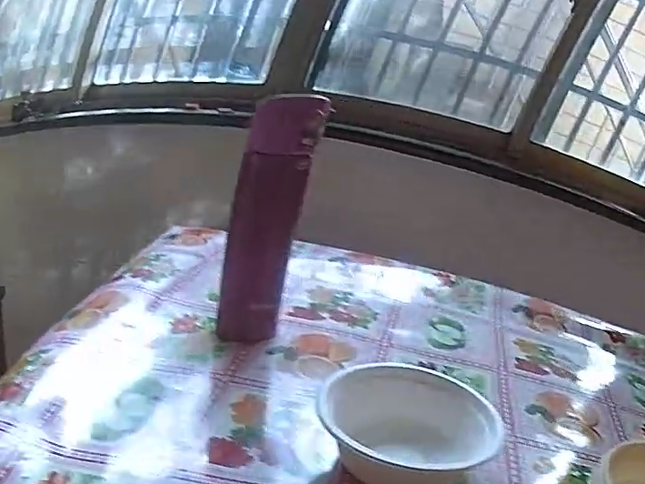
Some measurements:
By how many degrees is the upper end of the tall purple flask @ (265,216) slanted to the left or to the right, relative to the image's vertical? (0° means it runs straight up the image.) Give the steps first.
Ends: upper (298,92); lower (244,344)
Result: 12° to the right.
